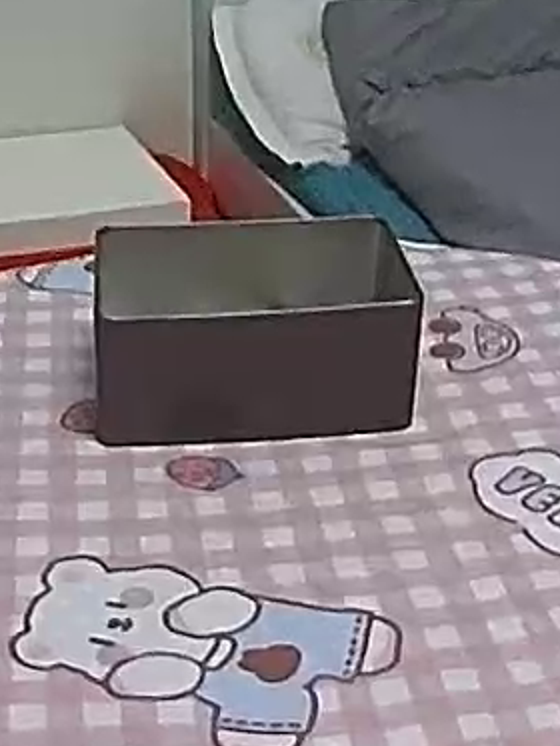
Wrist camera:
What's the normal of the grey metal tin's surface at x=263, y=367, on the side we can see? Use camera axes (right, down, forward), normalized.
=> [0.13, 0.52, -0.84]
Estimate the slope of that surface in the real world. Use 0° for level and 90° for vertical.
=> 90 deg
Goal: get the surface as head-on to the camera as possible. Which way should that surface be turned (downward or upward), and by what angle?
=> turn it upward by 31 deg
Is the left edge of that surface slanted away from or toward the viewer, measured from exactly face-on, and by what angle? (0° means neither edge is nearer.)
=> toward the viewer by 8 deg
